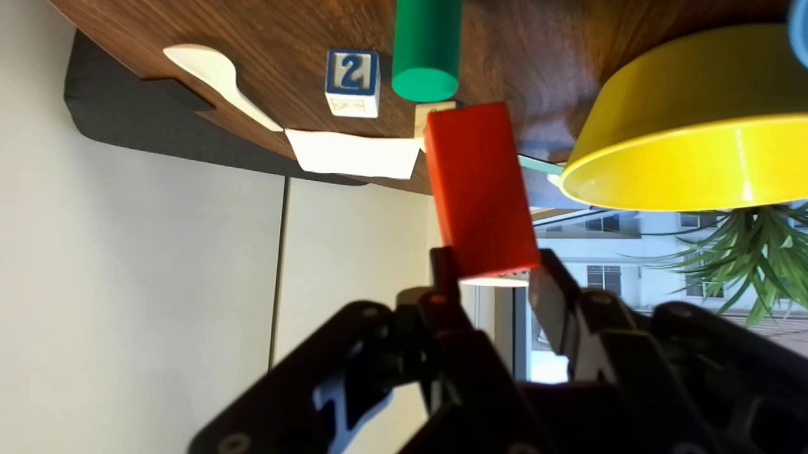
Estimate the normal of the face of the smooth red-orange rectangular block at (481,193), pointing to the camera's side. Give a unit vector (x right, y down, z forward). (0.00, -0.18, -0.98)
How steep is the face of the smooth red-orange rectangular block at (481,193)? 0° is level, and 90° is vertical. 90 degrees
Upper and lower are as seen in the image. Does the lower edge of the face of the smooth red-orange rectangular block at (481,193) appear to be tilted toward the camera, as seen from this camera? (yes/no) yes
